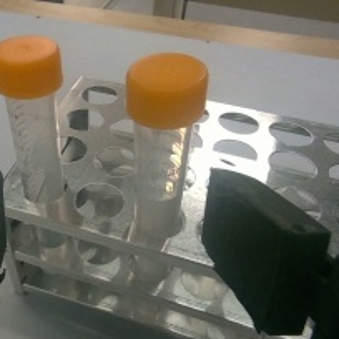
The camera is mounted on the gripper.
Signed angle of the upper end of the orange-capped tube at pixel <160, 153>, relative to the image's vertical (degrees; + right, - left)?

1

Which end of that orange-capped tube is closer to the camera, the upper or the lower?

upper

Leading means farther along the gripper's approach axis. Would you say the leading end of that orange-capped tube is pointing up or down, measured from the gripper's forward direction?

down

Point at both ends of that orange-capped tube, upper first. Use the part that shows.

<162, 53> and <159, 246>

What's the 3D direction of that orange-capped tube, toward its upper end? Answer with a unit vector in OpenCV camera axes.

x=0.02, y=-0.72, z=-0.70

